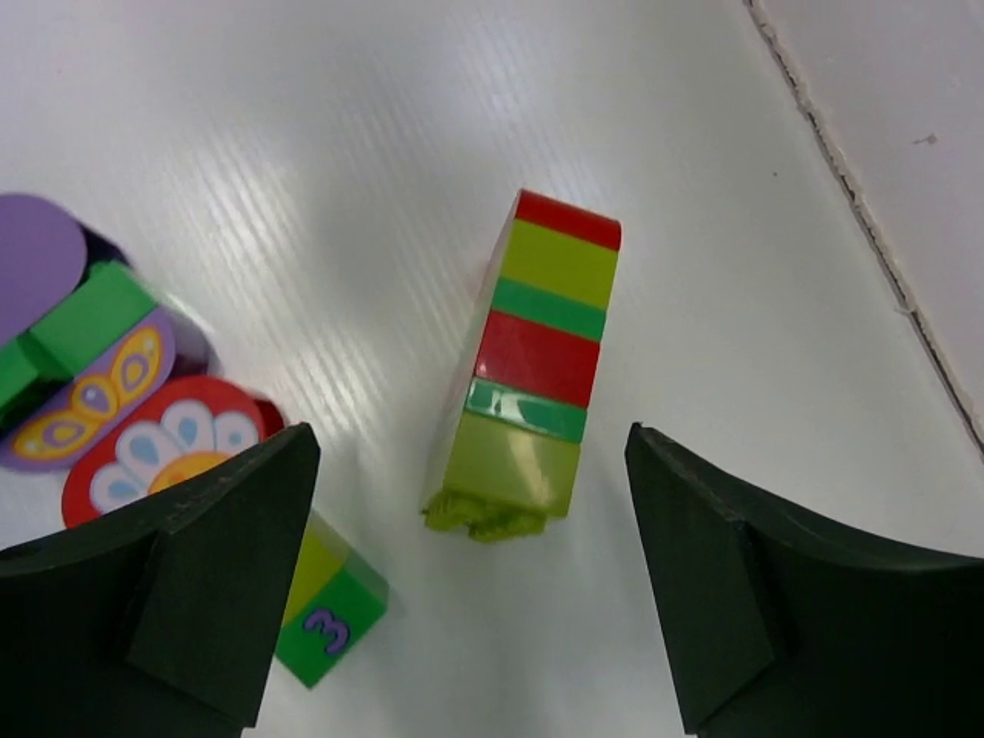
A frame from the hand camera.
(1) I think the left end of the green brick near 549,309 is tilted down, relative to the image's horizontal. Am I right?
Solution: No
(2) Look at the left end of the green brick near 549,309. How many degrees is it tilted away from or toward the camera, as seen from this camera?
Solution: 9° toward
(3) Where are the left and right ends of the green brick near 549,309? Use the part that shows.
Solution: 495,292 and 604,327
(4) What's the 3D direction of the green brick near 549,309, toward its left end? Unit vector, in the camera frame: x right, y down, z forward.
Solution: x=-0.95, y=-0.29, z=-0.10
